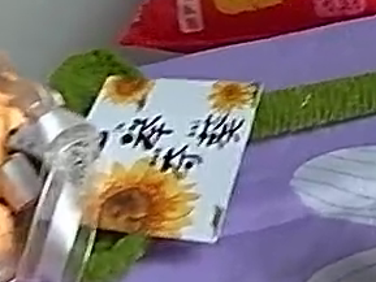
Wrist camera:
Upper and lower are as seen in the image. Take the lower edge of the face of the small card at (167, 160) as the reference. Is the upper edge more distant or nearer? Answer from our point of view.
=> More distant.
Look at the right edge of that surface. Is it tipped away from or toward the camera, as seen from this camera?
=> Toward.
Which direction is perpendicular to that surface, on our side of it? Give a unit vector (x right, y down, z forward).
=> [-0.14, -0.73, -0.67]
